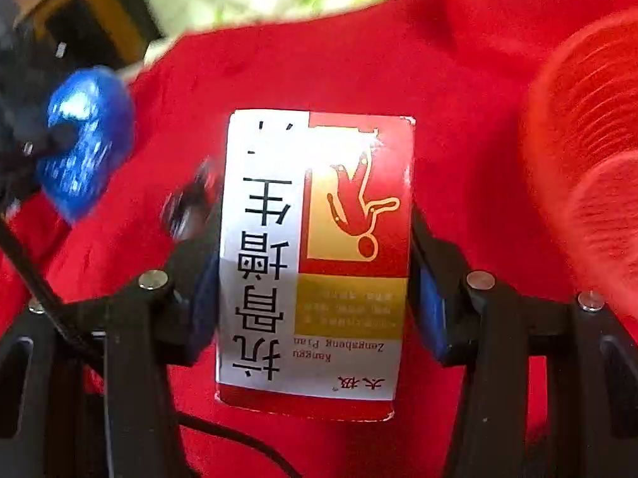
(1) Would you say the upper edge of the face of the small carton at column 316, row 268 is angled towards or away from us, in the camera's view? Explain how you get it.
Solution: Normal (right, down, forward): x=-0.09, y=0.14, z=-0.99
Result: towards
